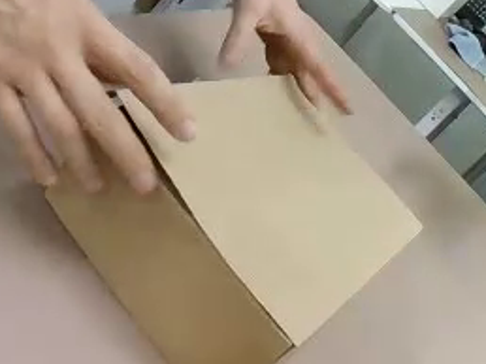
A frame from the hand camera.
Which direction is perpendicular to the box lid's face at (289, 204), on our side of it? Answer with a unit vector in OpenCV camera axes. [0.59, -0.63, -0.51]
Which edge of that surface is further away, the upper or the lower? upper
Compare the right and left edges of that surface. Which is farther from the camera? right
